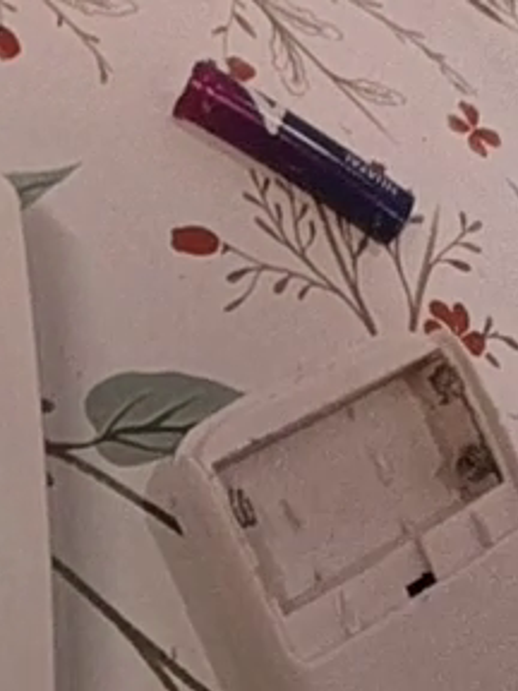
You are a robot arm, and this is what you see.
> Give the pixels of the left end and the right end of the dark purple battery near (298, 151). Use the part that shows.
(186, 84) and (405, 227)
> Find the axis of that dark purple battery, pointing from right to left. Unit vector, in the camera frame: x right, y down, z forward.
x=-0.83, y=-0.54, z=-0.15
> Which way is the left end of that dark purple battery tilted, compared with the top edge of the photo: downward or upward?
up
